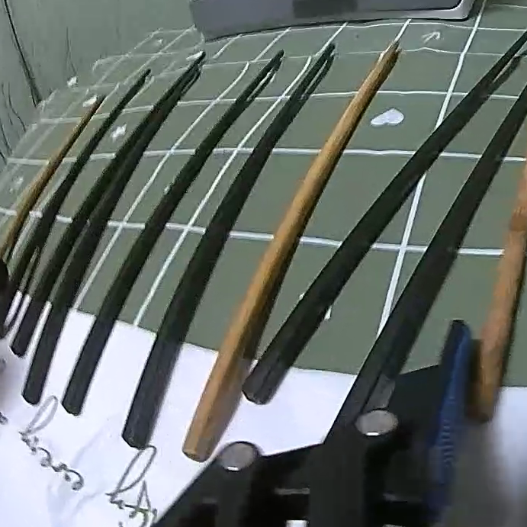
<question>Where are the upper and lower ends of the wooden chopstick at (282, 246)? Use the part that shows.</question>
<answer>(397, 43) and (199, 462)</answer>
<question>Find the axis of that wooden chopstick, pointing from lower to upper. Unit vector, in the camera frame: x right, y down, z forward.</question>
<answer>x=0.40, y=-0.77, z=0.49</answer>
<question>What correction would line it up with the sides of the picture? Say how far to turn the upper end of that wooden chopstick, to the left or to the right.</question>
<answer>turn it left by 25°</answer>
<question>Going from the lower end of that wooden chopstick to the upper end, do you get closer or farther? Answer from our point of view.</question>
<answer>farther</answer>
